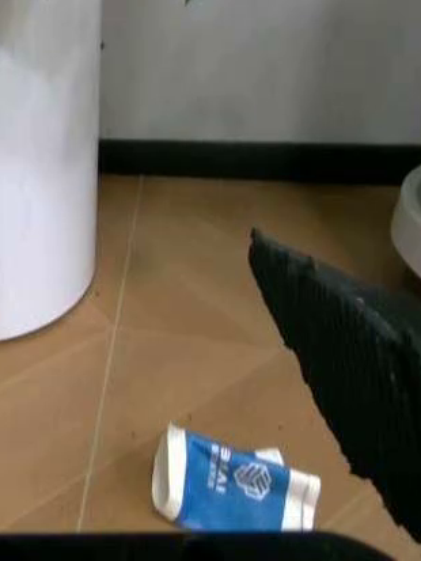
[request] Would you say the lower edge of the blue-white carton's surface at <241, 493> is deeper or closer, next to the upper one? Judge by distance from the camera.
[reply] Deeper.
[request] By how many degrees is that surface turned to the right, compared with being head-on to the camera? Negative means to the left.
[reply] 6
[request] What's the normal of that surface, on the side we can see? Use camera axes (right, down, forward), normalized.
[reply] (0.08, 0.12, -0.99)
